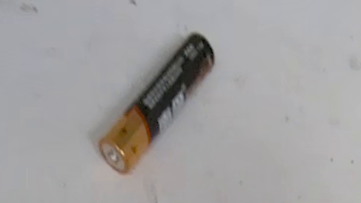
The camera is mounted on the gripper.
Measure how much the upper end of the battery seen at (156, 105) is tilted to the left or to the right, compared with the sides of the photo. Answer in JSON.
{"direction": "right", "degrees": 39}
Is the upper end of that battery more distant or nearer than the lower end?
More distant
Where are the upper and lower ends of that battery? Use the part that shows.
(207, 42) and (108, 163)
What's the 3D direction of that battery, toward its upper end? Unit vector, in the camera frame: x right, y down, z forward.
(0.59, -0.58, 0.55)
